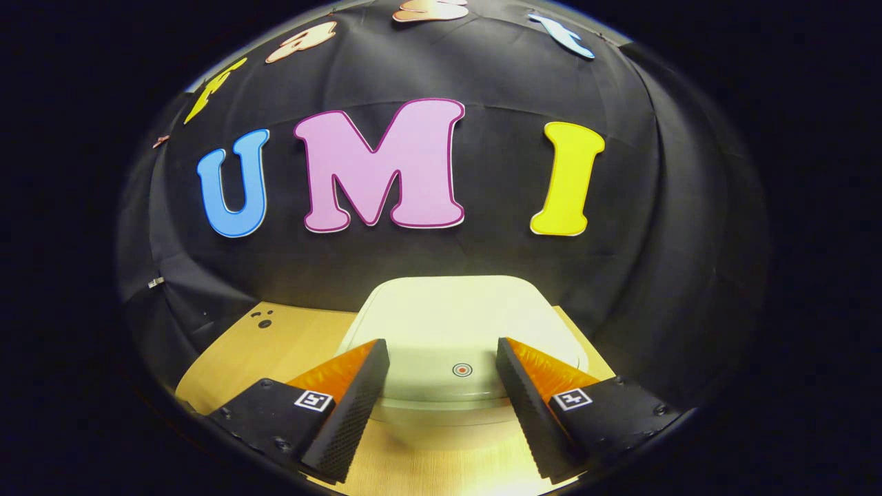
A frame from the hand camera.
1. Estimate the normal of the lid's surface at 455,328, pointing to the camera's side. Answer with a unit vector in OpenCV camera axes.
[-0.03, -0.96, -0.29]
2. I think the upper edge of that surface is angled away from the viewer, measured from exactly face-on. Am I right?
yes
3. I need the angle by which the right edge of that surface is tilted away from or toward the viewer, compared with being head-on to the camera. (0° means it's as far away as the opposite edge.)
0°
